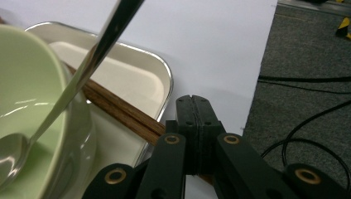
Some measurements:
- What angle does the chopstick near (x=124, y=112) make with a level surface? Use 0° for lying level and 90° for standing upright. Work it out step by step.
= Ends: right (x=161, y=137); left (x=84, y=86)
Axis, left to right (right, down, forward): [0.84, 0.48, -0.26]
Up: [-0.07, -0.37, -0.93]
Result: 0 degrees
